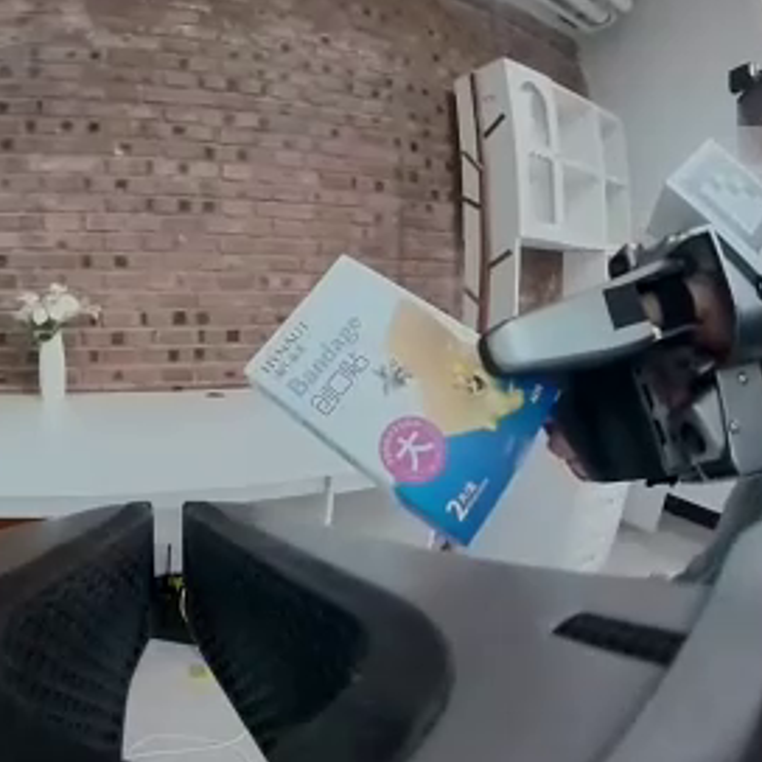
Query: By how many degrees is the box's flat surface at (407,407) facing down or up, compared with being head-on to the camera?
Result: 10° up.
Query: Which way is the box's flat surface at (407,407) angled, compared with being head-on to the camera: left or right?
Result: Right.
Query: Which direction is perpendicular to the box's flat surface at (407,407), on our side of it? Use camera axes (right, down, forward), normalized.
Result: [0.14, -0.22, -0.96]
